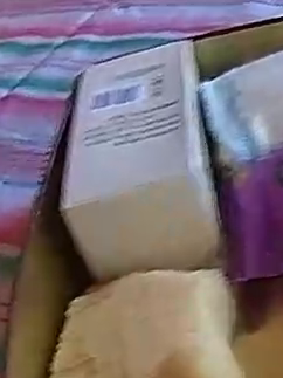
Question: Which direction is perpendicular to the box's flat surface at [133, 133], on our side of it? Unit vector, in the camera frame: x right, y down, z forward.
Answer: (-0.30, -0.75, -0.59)

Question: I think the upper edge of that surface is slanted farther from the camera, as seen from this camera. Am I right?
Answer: yep

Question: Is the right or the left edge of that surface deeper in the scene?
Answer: left

